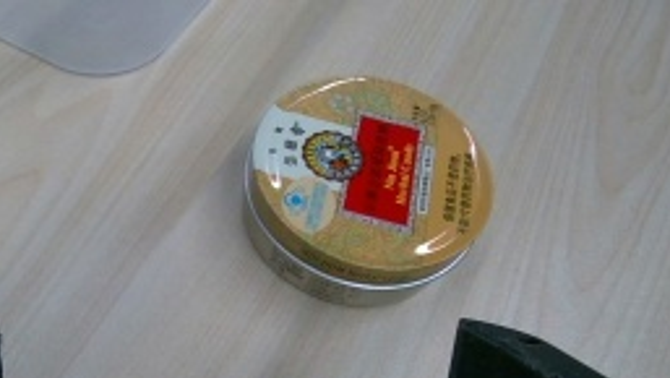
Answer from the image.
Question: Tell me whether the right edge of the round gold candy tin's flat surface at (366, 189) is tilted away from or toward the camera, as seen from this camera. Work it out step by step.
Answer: Normal (right, down, forward): [0.27, -0.58, -0.77]
Result: Away from the camera.

